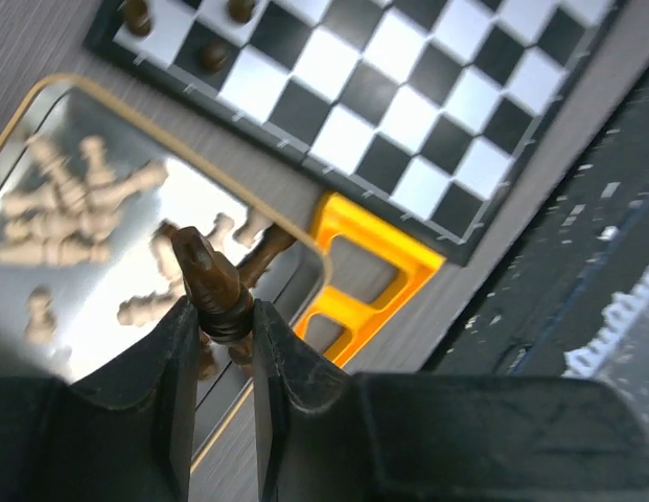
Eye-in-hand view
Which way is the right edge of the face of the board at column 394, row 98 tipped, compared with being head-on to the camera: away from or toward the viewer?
Away from the viewer
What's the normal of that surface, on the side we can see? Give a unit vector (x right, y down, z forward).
[0.35, 0.21, -0.91]
